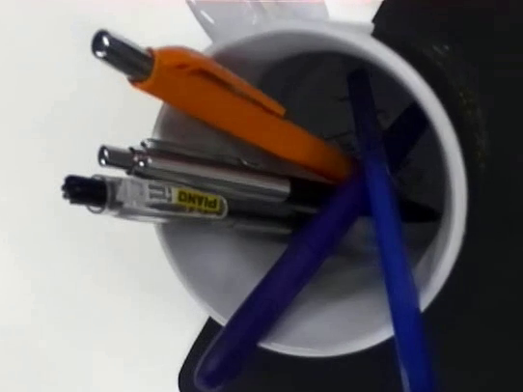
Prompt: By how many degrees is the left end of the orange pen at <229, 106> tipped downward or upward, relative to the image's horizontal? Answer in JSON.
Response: {"direction": "up", "degrees": 28}

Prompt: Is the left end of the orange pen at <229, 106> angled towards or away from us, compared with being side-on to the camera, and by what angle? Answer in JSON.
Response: {"direction": "towards", "degrees": 41}

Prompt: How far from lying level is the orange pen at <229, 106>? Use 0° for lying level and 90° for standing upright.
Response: 56 deg.

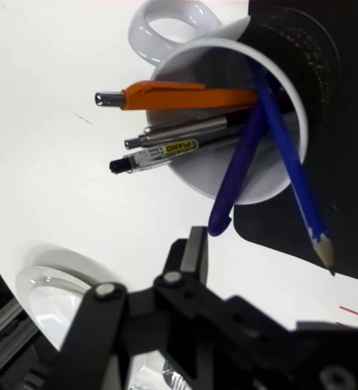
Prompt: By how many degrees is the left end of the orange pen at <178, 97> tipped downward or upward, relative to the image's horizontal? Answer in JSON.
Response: {"direction": "none", "degrees": 0}

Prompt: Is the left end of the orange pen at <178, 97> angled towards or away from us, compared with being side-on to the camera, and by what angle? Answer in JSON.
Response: {"direction": "towards", "degrees": 31}

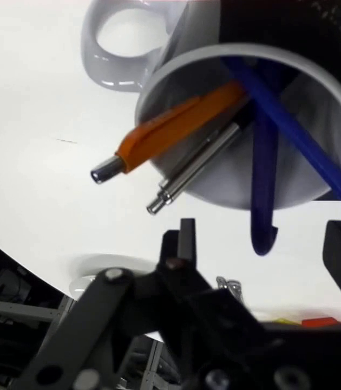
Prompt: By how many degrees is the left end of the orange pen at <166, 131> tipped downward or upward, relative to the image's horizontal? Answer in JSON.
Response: {"direction": "down", "degrees": 32}

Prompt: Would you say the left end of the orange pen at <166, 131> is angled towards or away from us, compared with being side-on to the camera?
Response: Towards.

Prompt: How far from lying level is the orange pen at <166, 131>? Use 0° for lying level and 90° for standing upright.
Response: 56 deg.

